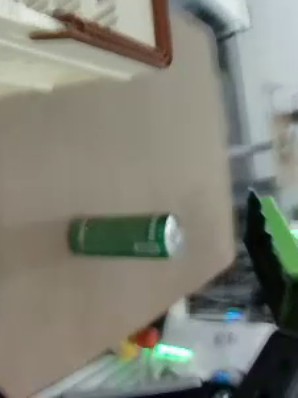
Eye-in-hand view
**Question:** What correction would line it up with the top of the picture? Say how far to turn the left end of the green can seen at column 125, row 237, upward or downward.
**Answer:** 0°

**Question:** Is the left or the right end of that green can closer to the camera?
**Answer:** Right

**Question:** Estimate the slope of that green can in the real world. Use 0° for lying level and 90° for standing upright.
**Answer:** 83°

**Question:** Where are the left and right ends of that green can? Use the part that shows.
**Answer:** column 68, row 236 and column 182, row 236

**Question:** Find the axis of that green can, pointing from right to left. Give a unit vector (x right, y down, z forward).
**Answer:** (-0.84, 0.05, 0.53)

